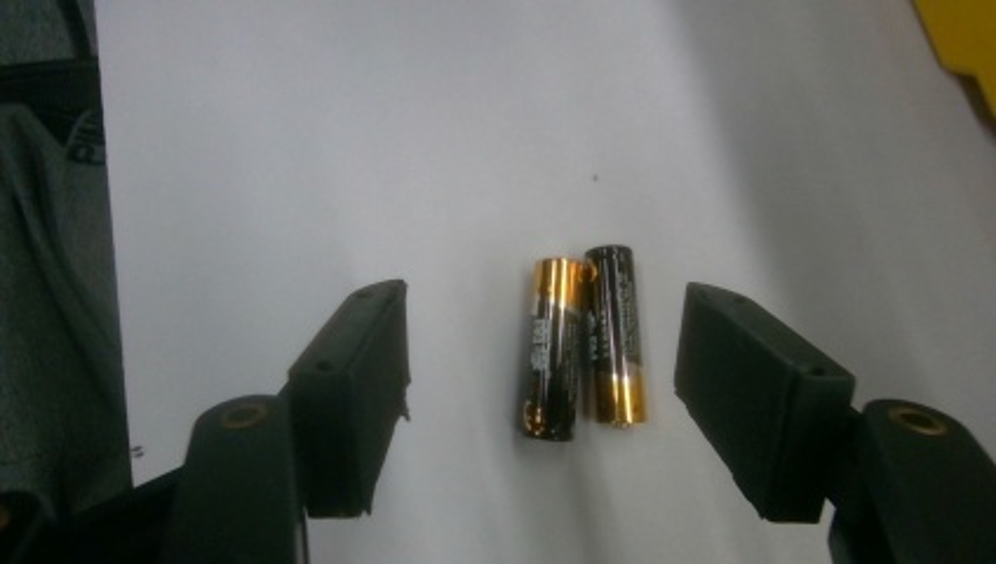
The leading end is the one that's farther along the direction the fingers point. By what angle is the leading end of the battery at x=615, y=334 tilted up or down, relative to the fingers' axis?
Up by 60°
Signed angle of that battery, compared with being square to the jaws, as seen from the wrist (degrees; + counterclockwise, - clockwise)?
0
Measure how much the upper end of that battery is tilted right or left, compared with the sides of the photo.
Left by 3°
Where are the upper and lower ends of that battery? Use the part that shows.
x=611, y=245 and x=619, y=426
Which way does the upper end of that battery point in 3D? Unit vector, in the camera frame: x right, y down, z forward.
(0.01, -0.97, 0.23)
